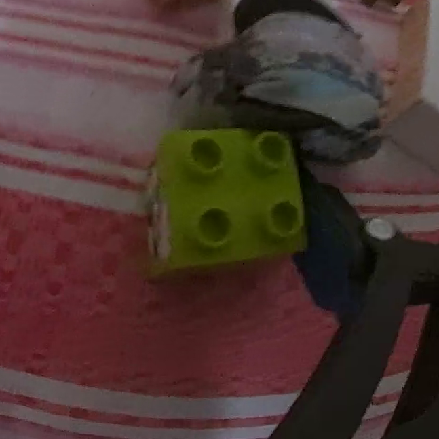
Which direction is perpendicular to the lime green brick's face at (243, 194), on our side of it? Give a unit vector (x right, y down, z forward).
[0.31, -0.10, -0.94]
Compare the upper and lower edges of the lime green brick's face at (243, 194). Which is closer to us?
Lower
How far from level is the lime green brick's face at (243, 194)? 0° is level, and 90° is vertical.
6°
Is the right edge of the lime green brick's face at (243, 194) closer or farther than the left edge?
Farther
